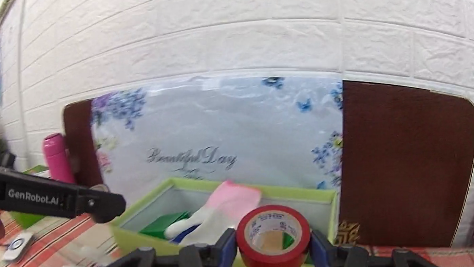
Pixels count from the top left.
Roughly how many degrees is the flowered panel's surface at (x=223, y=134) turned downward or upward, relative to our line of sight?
Down by 12 degrees
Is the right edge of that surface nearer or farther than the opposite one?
Nearer
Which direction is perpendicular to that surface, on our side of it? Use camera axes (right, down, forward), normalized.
x=-0.36, y=0.18, z=-0.91
